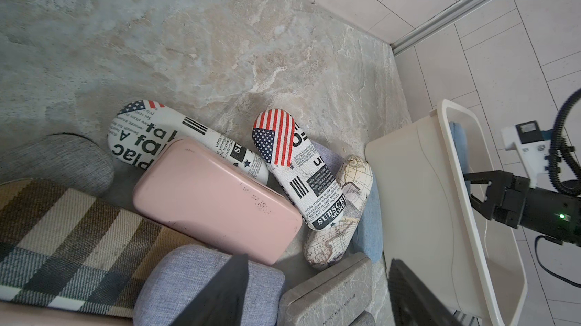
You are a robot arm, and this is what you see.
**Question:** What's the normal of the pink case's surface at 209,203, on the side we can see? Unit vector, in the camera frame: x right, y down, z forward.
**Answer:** [0.42, 0.23, -0.88]

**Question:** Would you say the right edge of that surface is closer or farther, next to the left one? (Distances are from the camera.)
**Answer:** farther

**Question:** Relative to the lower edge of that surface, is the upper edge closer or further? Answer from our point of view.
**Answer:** closer

